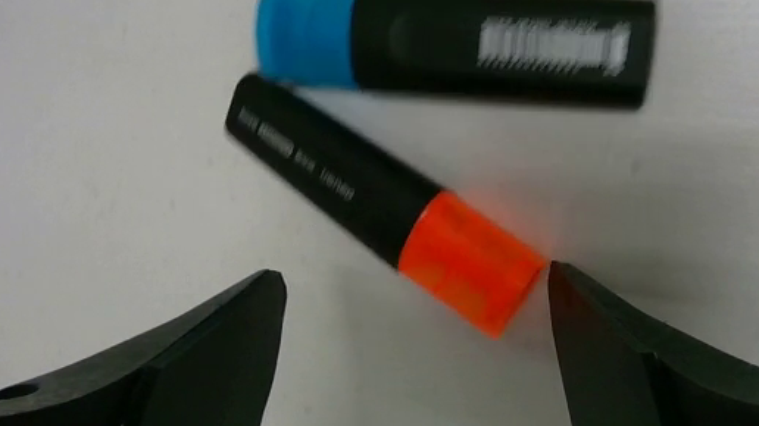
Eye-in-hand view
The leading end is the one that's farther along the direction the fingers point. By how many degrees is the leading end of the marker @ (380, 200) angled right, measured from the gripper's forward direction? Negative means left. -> -52
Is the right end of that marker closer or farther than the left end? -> closer
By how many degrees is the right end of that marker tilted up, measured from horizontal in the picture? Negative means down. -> -35
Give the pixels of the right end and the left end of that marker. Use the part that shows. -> (523, 301) and (231, 94)
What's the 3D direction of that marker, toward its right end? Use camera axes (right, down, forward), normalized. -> x=0.75, y=0.55, z=-0.37
